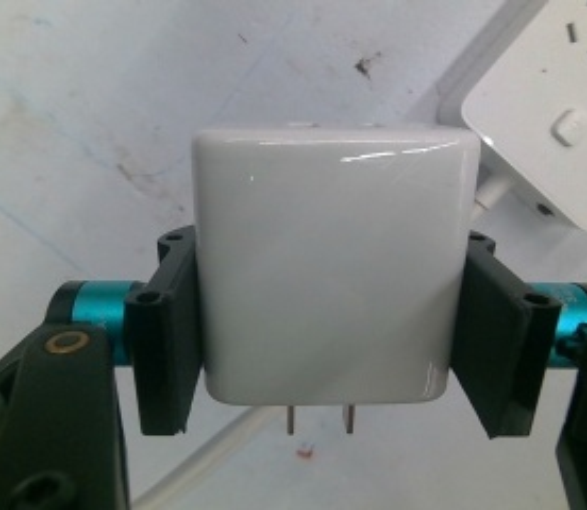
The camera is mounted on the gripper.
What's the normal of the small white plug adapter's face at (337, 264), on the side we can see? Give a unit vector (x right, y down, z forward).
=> [0.03, 0.30, -0.95]
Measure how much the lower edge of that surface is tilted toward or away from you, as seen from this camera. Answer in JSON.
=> {"direction": "away", "degrees": 19}
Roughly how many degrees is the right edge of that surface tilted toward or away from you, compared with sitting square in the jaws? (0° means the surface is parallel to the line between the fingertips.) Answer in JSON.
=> {"direction": "none", "degrees": 0}
